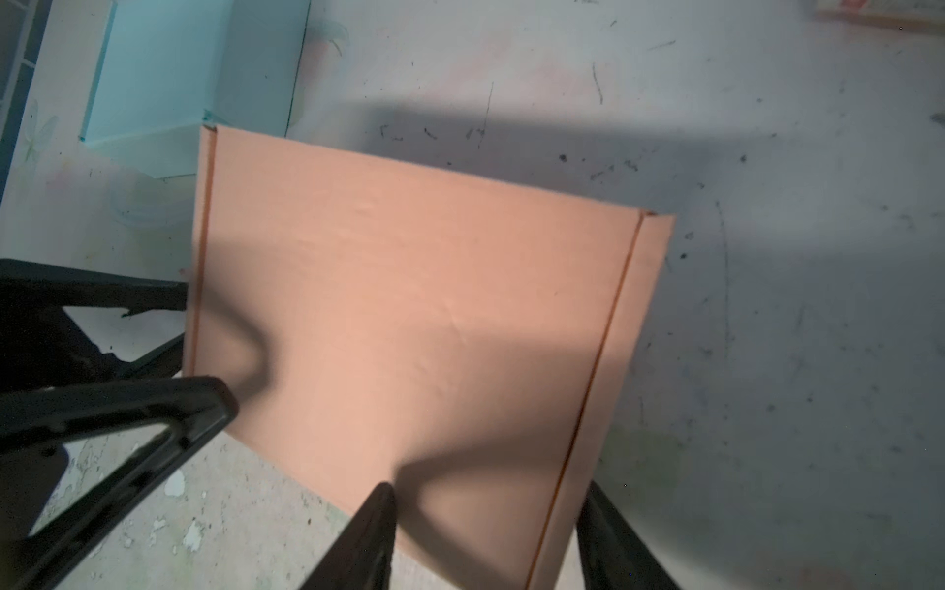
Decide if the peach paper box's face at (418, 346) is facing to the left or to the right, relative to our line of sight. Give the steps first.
Normal (right, down, forward): x=-0.39, y=0.02, z=-0.92
Result: to the left
